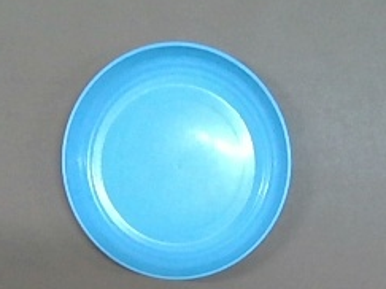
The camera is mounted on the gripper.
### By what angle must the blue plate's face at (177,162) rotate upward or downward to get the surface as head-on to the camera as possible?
Turn it downward by 2 degrees

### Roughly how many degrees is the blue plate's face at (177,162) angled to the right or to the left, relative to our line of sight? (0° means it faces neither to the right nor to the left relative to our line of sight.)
To the left by 4 degrees

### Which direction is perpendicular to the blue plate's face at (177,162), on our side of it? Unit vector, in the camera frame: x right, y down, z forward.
[-0.05, -0.06, -1.00]

